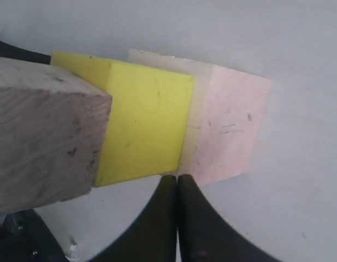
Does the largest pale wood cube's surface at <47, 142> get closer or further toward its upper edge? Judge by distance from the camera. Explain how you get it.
Normal (right, down, forward): (0.66, 0.23, -0.72)
Result: Closer

